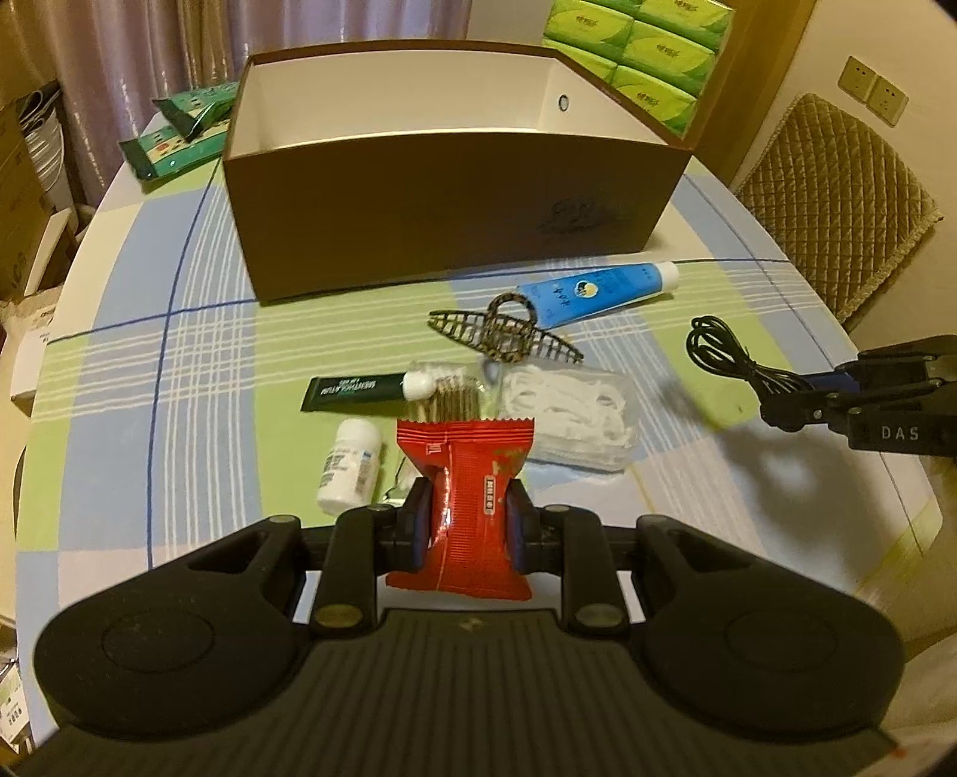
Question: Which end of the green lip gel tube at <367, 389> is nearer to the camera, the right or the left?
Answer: right

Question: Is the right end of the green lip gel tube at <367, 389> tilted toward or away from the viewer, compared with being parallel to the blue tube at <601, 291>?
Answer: toward

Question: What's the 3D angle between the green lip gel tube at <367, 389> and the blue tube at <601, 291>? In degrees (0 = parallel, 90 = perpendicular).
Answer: 26 degrees

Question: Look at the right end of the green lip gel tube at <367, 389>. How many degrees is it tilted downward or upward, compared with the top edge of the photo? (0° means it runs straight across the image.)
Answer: 4 degrees up

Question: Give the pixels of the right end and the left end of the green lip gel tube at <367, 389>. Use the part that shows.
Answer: <436, 384> and <299, 394>

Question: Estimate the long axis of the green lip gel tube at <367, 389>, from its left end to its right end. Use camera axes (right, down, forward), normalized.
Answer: [0.96, -0.07, -0.27]

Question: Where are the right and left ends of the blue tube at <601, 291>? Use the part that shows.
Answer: <678, 270> and <524, 313>

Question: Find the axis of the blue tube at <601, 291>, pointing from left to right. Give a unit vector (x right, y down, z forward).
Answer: [0.94, -0.31, 0.12]

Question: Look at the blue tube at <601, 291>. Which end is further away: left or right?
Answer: right

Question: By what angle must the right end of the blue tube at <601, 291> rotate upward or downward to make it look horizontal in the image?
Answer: turn it 16 degrees down

